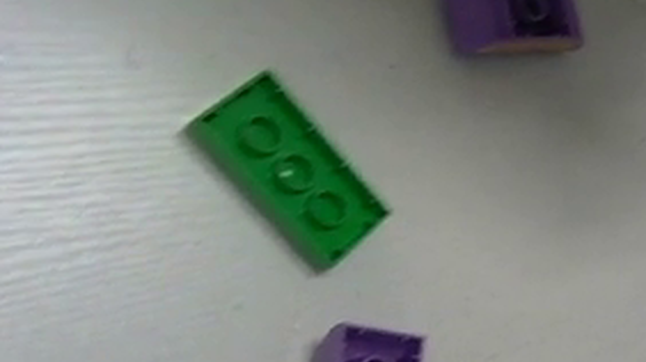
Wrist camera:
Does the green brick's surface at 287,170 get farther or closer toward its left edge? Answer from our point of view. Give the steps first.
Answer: Normal (right, down, forward): x=0.36, y=-0.16, z=-0.92
Result: closer
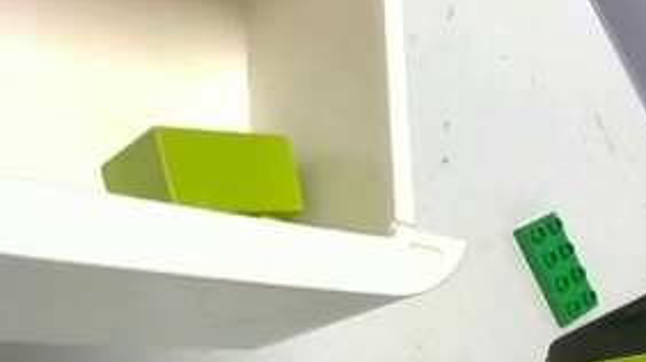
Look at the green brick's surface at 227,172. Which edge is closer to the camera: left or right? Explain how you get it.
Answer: Normal (right, down, forward): x=0.48, y=-0.27, z=-0.84
Result: the left edge
